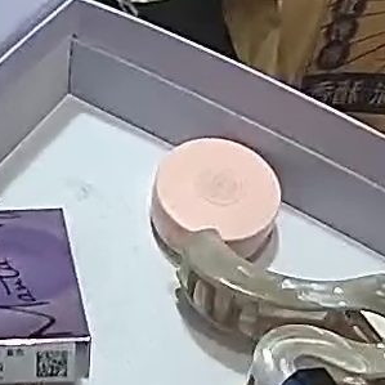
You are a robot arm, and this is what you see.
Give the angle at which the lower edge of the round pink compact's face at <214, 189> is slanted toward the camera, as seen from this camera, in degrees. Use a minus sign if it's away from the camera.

37

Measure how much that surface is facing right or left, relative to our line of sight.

right by 13 degrees

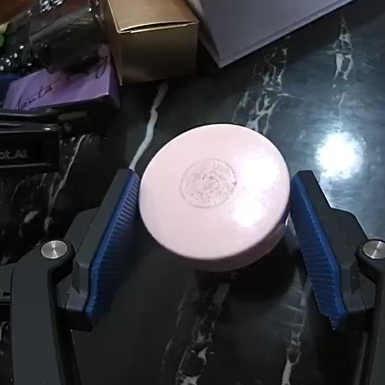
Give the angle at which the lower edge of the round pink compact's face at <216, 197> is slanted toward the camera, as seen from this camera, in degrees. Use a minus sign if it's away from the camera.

25

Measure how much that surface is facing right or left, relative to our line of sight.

left by 11 degrees

